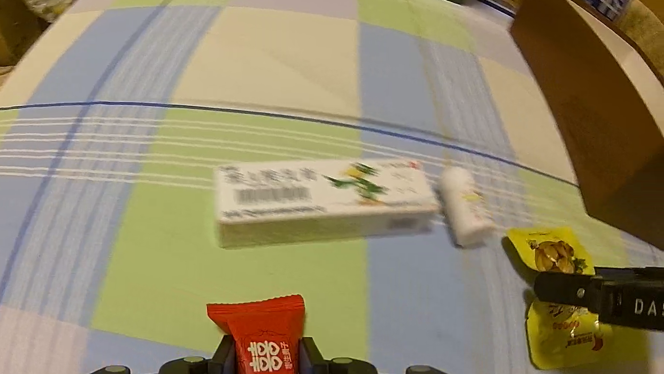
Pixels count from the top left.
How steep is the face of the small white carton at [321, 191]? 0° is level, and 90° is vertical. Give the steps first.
Normal (right, down, forward): x=0.20, y=-0.59, z=-0.78
Up: x=0.20, y=-0.57, z=-0.79
Result: 1°
